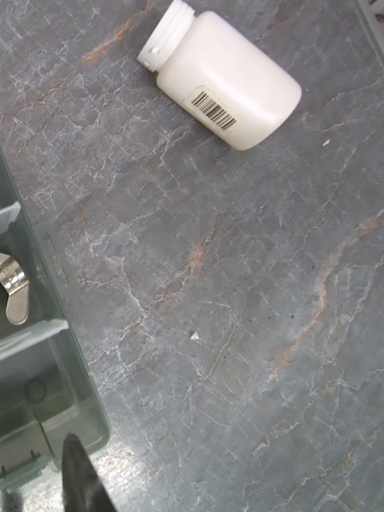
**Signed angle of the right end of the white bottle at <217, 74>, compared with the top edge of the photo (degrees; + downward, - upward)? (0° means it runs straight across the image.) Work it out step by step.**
Ends: right <279, 126>; left <157, 24>
Result: 40

